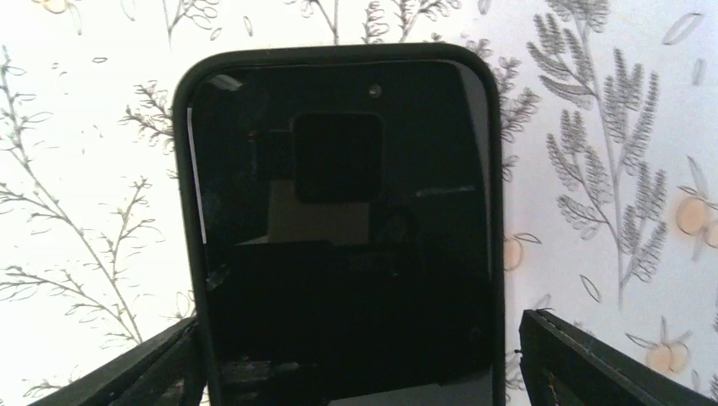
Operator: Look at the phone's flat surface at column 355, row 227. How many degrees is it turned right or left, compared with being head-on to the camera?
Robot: 8 degrees right
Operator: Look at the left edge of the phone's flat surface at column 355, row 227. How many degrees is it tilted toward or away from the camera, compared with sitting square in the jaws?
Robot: 11 degrees toward the camera
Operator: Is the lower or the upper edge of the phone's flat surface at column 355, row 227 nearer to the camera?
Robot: the upper edge
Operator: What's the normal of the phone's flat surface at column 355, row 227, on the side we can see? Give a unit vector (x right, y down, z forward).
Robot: x=0.15, y=0.13, z=-0.98
